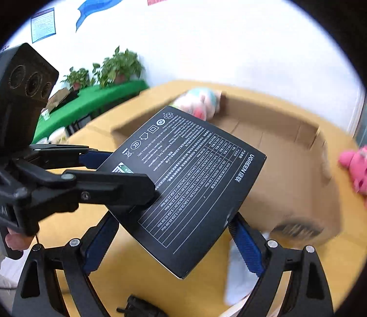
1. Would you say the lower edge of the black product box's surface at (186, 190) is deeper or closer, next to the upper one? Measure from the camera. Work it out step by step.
Normal (right, down, forward): [-0.03, -0.48, -0.88]
Result: closer
